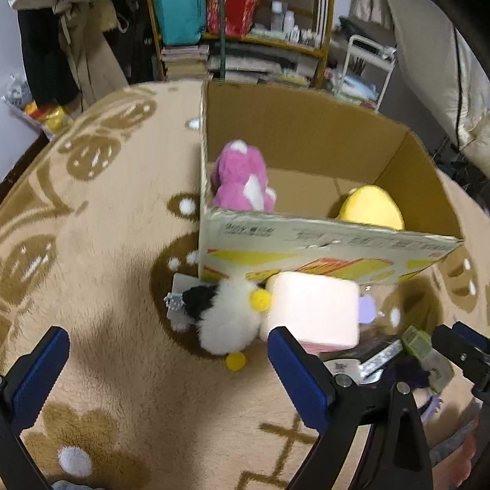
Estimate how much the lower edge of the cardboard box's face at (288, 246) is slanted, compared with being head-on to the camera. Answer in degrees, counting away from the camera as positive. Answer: 66
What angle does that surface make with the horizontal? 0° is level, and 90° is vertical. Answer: 86°
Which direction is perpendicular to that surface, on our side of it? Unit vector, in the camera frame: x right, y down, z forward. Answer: (0.05, 0.90, -0.43)
